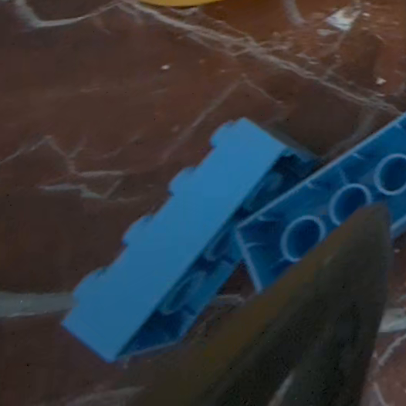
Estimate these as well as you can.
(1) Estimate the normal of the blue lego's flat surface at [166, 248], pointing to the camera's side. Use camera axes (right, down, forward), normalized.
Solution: x=-0.47, y=-0.12, z=-0.87
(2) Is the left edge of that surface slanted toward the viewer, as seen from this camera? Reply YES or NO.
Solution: NO
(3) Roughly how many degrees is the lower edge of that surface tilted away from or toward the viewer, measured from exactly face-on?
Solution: Toward the viewer by 5 degrees
